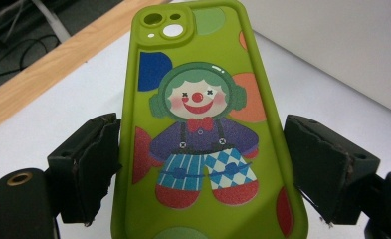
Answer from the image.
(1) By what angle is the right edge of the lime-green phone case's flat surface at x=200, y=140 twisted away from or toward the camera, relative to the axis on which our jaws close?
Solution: 3° toward the camera
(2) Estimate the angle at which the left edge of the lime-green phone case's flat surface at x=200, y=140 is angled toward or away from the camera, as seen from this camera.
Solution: 2° toward the camera
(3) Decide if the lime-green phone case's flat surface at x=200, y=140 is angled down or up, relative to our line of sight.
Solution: Up
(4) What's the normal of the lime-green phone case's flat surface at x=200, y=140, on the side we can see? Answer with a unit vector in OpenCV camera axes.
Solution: x=0.01, y=-0.42, z=-0.91
